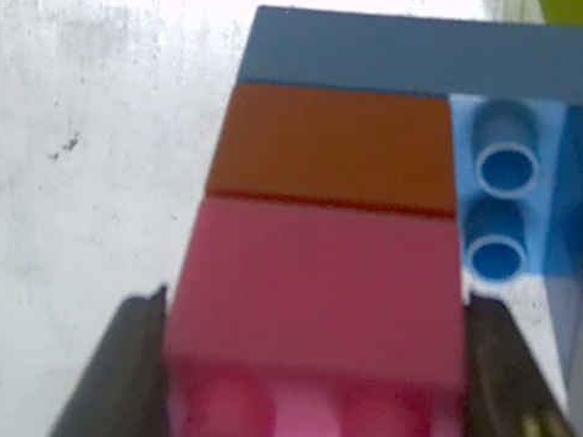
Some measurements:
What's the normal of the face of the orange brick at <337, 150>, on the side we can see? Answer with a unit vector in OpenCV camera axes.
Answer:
x=-0.06, y=-0.69, z=-0.73
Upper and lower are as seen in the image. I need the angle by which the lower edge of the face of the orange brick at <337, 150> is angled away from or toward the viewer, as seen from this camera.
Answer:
toward by 47 degrees
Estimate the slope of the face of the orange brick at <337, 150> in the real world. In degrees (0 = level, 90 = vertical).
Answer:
88 degrees
